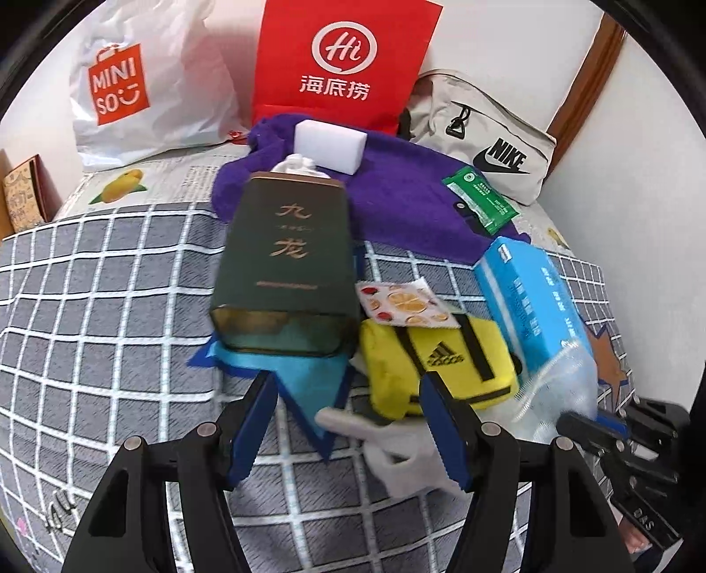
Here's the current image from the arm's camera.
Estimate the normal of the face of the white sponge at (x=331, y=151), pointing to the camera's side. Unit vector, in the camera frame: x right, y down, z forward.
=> [-0.28, 0.67, -0.69]
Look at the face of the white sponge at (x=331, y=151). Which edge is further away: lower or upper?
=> the lower edge
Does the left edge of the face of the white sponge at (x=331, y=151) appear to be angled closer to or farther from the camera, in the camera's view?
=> farther from the camera
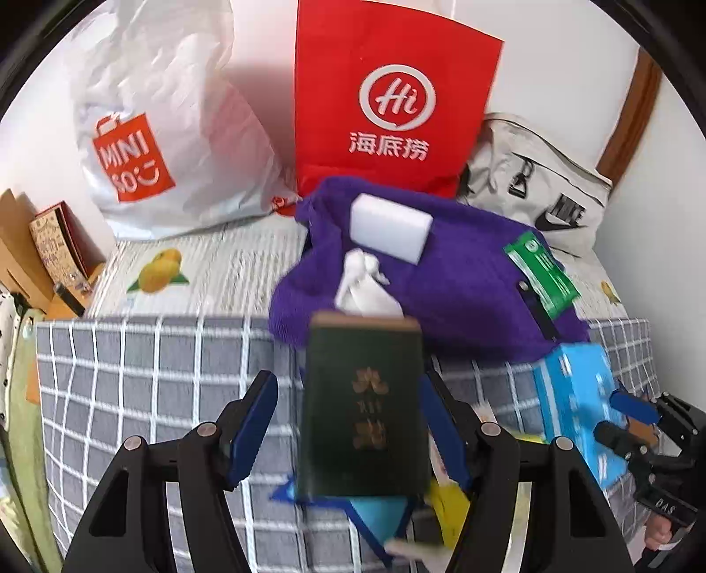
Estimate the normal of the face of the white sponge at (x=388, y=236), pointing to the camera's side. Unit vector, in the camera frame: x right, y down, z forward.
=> [-0.38, 0.65, -0.66]
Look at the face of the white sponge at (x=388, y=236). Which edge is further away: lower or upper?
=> the lower edge
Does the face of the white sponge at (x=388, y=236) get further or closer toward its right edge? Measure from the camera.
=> closer
